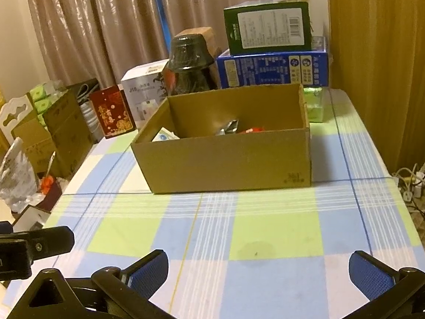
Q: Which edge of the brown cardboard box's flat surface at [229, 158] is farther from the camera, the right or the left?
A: The left edge
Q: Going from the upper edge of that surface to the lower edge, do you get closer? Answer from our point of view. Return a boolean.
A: False
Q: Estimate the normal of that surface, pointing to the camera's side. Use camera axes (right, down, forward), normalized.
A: [-0.19, 0.60, -0.78]
